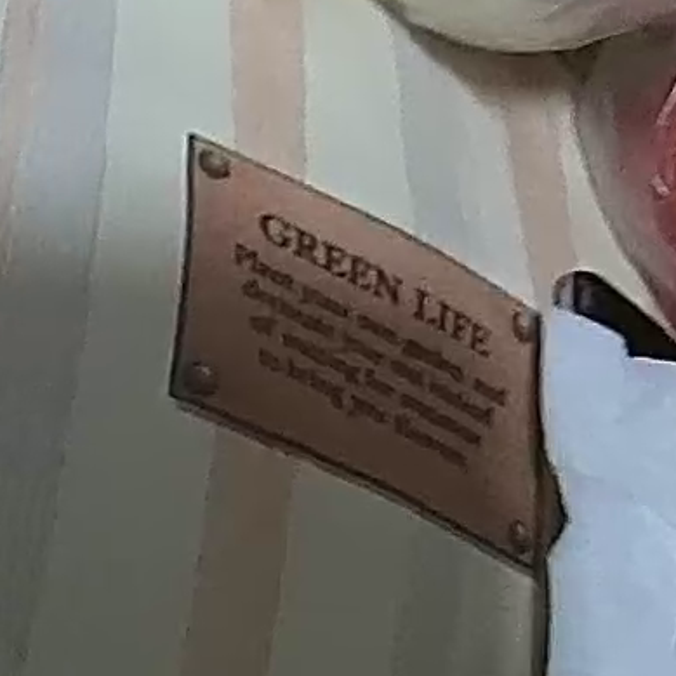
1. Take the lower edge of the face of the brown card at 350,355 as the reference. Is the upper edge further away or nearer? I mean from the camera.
Further away.
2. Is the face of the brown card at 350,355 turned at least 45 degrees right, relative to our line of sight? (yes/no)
No.
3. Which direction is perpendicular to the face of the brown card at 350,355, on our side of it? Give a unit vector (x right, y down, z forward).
(0.55, -0.38, -0.75)
